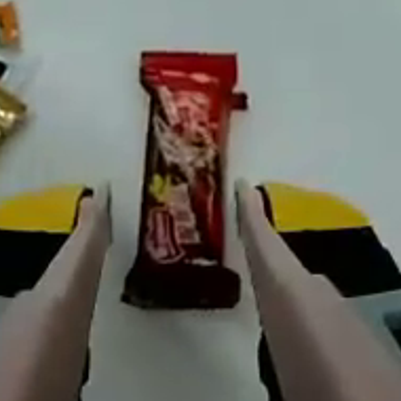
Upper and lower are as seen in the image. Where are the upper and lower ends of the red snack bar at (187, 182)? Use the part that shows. (193, 53) and (179, 309)
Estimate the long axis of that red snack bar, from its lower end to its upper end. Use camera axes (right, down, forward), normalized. (0.04, -0.99, 0.16)
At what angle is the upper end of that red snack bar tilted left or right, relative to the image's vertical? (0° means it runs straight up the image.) 3° right
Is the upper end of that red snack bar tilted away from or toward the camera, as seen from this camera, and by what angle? 13° away from the camera
